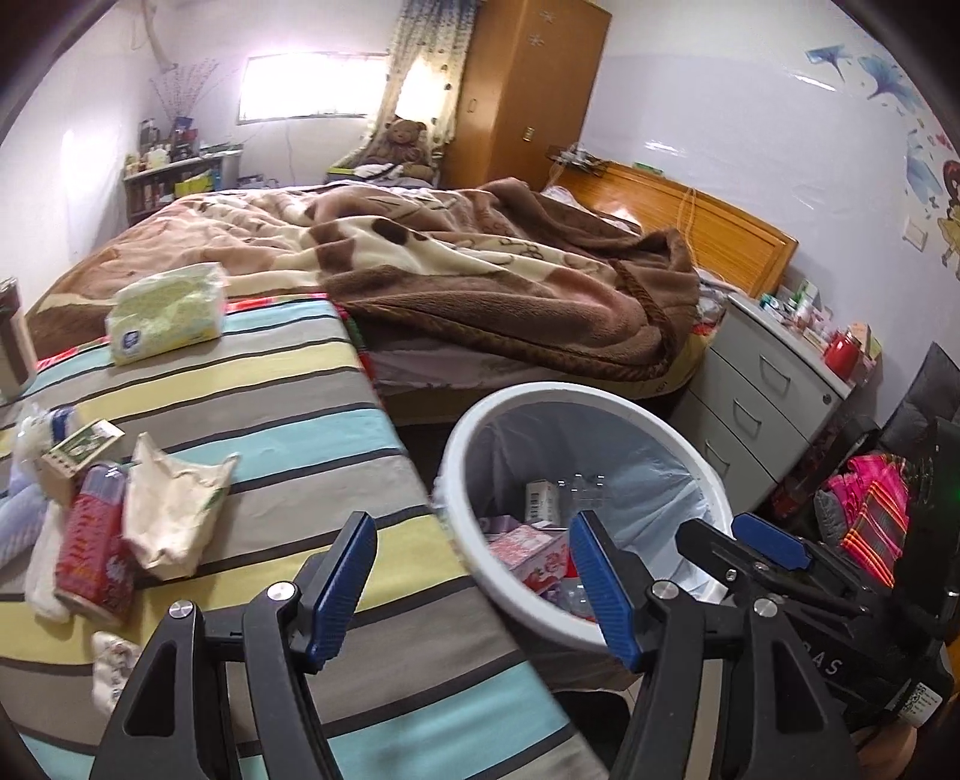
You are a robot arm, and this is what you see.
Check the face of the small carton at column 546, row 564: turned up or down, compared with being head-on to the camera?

down

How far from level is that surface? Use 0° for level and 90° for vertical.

61 degrees

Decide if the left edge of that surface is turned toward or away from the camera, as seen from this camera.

toward the camera

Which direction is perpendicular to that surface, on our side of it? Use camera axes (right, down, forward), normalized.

x=0.61, y=0.12, z=-0.78

